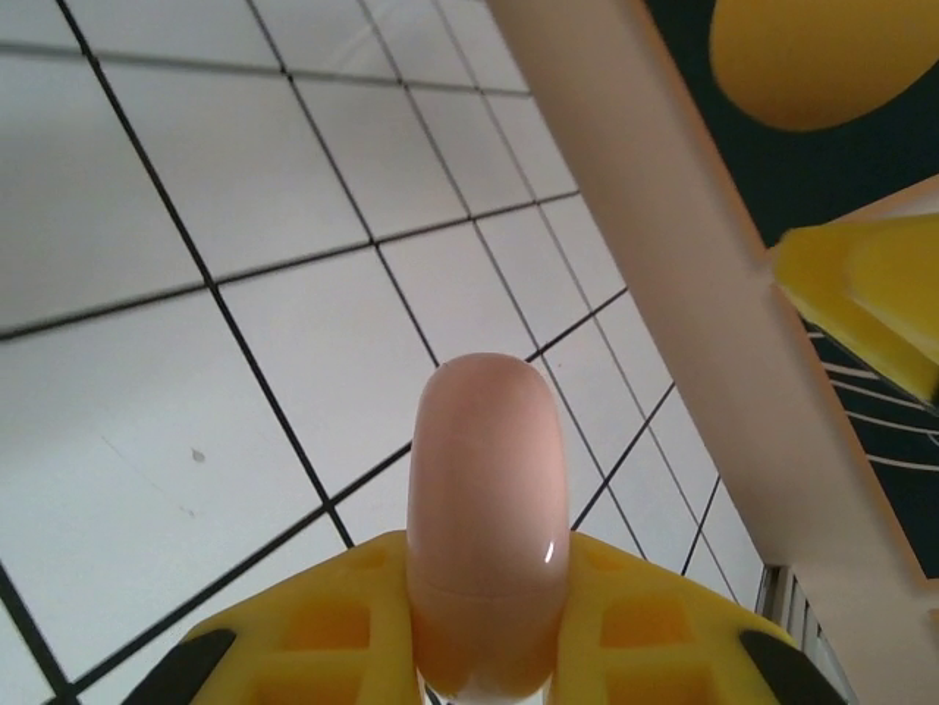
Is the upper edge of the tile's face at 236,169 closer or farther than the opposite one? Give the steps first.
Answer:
Normal (right, down, forward): (0.72, -0.34, -0.61)
Result: Farther
